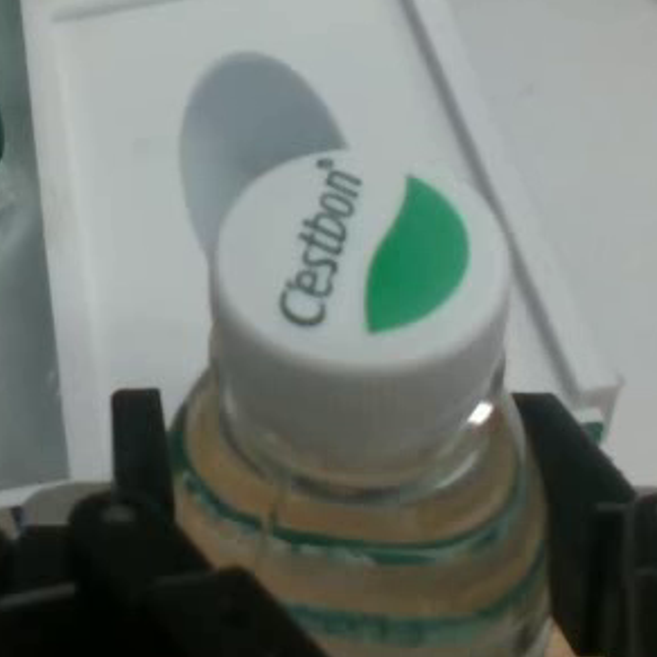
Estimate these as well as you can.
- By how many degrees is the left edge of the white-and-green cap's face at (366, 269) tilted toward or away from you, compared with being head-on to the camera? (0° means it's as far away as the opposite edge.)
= 4 degrees toward
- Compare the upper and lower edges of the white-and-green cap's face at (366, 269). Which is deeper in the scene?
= upper
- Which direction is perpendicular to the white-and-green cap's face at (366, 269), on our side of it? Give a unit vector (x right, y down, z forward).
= (0.04, -0.61, -0.79)
